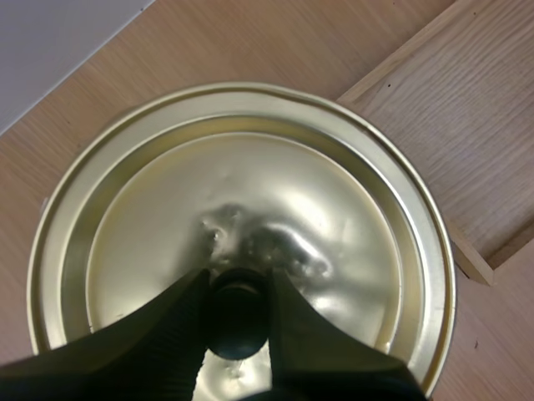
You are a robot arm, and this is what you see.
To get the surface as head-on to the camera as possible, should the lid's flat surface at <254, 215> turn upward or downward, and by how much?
turn it 6 degrees up
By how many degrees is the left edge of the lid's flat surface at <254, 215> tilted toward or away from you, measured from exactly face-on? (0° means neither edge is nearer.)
3 degrees away
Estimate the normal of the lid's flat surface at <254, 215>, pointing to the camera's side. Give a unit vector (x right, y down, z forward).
[-0.01, 0.05, -1.00]
